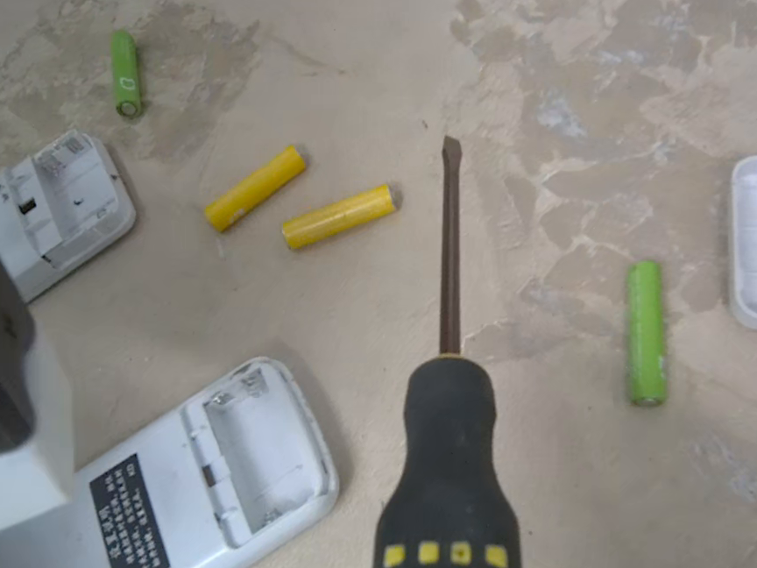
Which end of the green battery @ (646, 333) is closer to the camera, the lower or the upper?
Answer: The lower end.
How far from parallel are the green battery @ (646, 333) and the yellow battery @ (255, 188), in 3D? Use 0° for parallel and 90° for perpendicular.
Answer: 49 degrees.
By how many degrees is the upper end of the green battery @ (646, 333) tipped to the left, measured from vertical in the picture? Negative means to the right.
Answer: 2
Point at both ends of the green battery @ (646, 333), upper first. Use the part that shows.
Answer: (644, 260) and (648, 406)
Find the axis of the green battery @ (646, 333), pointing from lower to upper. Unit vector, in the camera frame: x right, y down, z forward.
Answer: x=0.13, y=-0.90, z=0.42
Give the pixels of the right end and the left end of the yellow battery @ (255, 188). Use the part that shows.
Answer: (300, 154) and (210, 223)
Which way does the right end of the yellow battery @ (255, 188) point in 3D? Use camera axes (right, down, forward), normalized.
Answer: x=0.80, y=-0.59, z=0.05
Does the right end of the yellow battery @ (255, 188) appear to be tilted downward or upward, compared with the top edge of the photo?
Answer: Upward.
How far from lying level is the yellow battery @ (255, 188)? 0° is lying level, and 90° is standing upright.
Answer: 1 degree.
